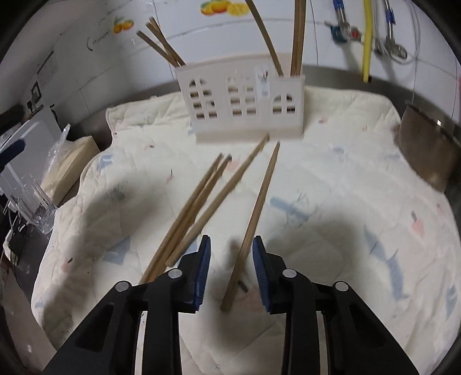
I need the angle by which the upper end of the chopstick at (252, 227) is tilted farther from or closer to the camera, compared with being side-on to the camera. Farther from the camera by 39 deg.
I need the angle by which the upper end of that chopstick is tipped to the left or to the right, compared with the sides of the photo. To the right by 18 deg.
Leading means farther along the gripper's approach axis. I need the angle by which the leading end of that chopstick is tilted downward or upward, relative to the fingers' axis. Upward by 36 deg.
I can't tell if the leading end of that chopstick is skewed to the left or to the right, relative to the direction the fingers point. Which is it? To the right.
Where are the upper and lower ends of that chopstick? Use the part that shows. (277, 141) and (221, 310)
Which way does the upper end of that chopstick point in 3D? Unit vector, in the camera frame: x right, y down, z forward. (0.34, -0.70, 0.63)
